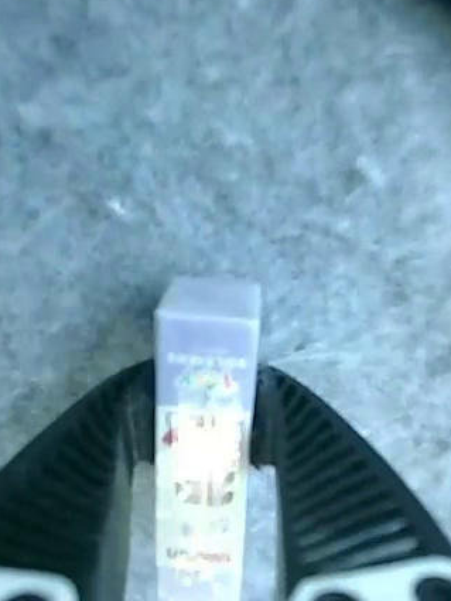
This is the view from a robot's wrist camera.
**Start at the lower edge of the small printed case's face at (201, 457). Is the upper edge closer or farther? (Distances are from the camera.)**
Closer.

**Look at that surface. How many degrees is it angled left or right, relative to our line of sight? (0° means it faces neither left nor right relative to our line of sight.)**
Left by 7°.

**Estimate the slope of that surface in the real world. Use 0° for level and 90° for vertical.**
6°.

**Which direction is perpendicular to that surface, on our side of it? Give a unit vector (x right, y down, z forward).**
(-0.07, 0.41, -0.91)

